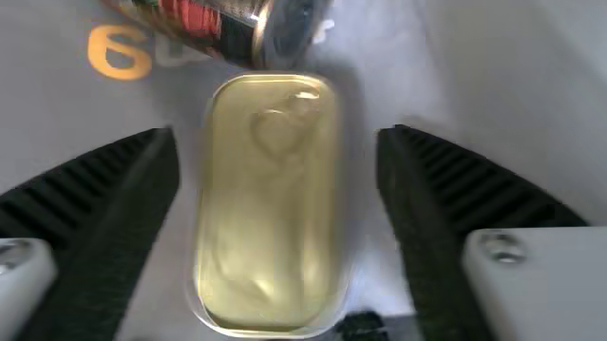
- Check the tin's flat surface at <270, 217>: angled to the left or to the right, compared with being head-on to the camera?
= Left.
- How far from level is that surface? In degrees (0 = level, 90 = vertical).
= 1 degree.
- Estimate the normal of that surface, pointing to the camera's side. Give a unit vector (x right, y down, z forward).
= [-0.08, -0.18, -0.98]
